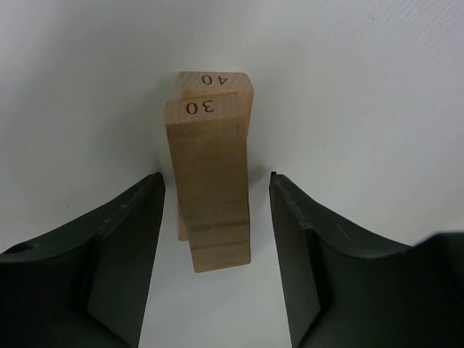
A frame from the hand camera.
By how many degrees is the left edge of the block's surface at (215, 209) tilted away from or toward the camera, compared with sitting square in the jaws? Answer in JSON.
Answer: {"direction": "toward", "degrees": 10}
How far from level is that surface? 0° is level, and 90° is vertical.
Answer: 1 degree
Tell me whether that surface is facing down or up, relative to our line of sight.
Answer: Down
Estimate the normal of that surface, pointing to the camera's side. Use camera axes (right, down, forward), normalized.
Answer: (0.18, 0.65, -0.74)
